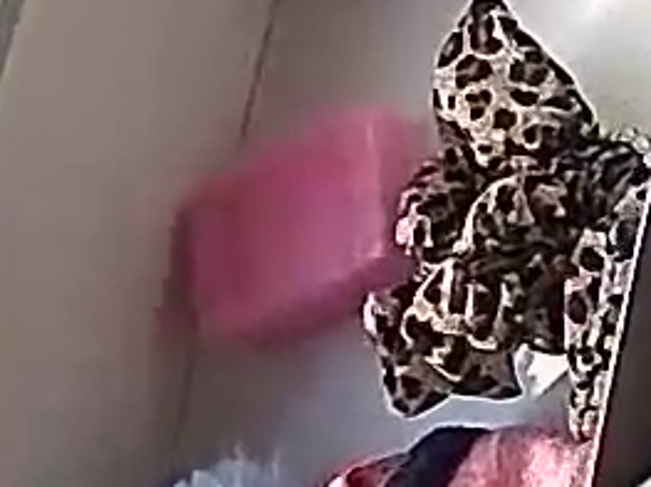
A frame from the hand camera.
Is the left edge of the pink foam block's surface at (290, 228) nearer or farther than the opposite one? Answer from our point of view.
farther
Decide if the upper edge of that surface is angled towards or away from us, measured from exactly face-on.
away from us
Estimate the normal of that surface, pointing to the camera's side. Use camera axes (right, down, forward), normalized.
[-0.65, -0.24, -0.72]
